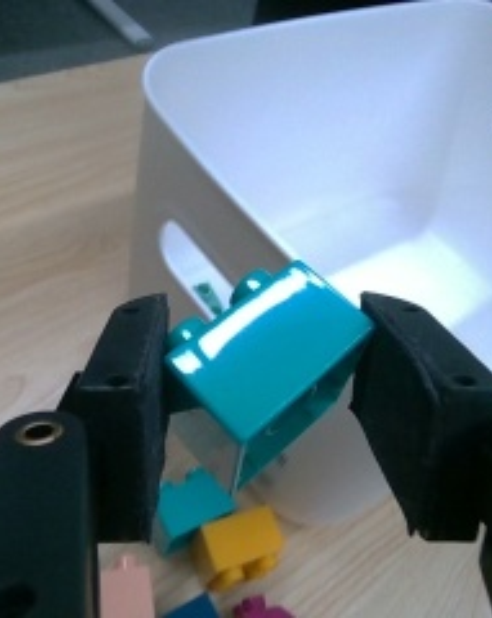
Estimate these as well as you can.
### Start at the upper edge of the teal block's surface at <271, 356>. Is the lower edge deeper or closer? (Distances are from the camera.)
closer

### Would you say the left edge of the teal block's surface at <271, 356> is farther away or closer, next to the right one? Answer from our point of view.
closer

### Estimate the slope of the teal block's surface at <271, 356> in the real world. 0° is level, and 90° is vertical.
12°

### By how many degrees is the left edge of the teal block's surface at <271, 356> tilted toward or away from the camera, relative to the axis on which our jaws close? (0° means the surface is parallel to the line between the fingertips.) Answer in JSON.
{"direction": "toward", "degrees": 3}

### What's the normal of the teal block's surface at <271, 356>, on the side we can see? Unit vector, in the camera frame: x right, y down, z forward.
x=0.11, y=-0.49, z=-0.87

